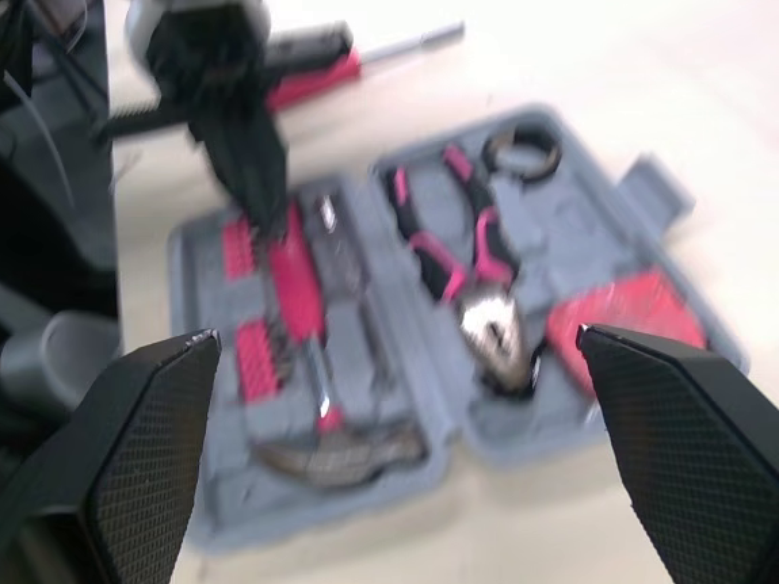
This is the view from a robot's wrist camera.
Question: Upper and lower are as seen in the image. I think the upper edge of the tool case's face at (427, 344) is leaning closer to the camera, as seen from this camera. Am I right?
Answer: no

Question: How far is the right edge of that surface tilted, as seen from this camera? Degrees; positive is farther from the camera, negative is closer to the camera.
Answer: -4

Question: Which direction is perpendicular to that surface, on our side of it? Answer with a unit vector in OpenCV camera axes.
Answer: [-0.12, -0.54, -0.83]

